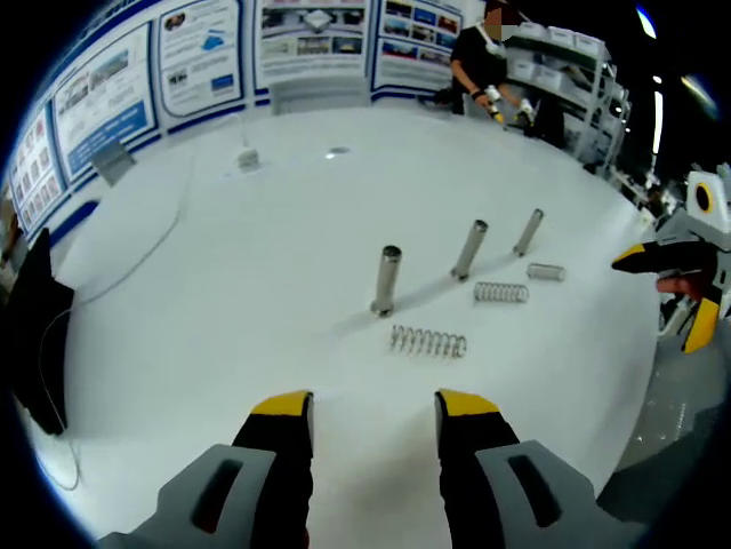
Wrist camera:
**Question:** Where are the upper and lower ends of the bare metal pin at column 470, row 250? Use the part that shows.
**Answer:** column 482, row 220 and column 456, row 279

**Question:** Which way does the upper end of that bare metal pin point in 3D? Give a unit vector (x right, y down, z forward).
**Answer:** (0.05, -0.68, -0.73)

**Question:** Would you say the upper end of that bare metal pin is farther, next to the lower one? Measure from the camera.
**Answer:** no

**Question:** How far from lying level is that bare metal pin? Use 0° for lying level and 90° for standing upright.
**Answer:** 90°

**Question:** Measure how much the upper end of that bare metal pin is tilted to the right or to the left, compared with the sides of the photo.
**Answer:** 23° right

